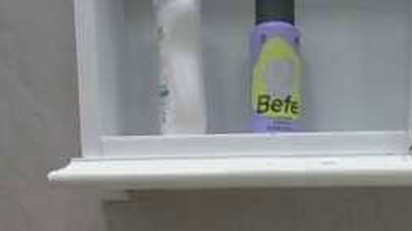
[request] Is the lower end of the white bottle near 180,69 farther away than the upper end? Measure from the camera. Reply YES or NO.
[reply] NO
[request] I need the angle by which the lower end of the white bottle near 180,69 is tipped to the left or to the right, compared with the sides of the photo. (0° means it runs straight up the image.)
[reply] Right by 4 deg.
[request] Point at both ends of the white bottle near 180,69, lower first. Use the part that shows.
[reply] 185,134 and 175,0
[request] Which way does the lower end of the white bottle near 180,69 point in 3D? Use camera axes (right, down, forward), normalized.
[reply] (0.06, 0.94, -0.34)
